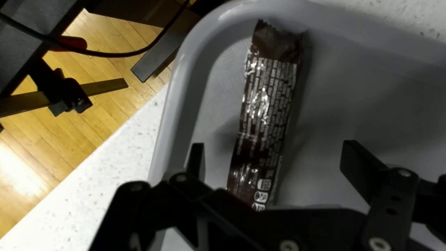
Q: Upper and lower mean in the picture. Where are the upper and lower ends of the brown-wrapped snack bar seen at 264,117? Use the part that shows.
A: 280,22 and 248,208
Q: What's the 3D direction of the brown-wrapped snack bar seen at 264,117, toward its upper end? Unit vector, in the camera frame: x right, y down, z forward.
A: [0.12, -0.95, -0.29]
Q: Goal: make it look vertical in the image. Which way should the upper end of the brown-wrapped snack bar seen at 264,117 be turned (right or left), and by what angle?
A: Turn it left by 10°
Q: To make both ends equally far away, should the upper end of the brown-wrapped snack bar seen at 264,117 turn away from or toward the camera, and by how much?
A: Turn it away from the camera by 16°
